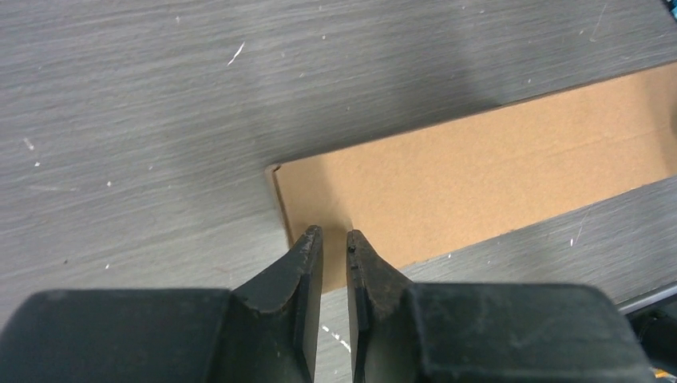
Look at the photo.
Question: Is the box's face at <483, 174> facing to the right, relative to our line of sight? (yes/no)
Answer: Yes.

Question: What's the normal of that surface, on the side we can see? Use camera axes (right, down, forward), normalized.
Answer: (0.17, -0.03, -0.99)

